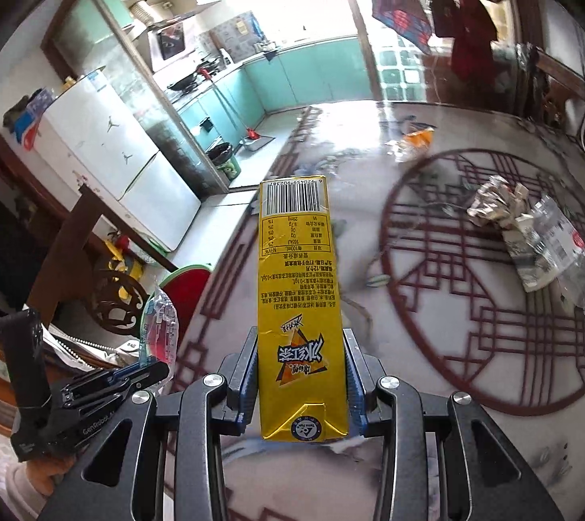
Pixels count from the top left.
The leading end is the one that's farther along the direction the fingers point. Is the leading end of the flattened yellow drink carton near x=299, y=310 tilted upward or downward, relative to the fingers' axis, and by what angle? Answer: 57° up
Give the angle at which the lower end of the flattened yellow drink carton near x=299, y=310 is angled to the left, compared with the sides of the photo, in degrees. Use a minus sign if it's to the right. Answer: -2
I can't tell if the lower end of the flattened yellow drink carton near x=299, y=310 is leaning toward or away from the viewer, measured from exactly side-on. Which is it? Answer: Toward
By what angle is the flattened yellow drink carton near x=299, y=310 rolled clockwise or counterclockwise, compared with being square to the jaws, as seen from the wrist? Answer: 3° CCW
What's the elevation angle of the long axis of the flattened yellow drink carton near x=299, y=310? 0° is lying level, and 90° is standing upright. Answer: 13°
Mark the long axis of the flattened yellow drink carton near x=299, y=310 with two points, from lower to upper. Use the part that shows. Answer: x=304, y=443 and x=294, y=176
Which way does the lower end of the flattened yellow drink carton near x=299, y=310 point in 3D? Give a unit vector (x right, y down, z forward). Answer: (0.03, 0.94, -0.35)
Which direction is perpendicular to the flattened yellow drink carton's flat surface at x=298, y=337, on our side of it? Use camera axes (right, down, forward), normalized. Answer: (-0.07, -0.36, -0.93)
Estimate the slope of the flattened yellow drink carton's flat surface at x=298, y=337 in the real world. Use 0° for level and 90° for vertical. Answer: 20°
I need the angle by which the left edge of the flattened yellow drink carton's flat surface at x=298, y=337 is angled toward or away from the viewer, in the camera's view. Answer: 3° away
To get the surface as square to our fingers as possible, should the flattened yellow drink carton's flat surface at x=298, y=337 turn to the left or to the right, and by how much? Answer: Turn it 4° right
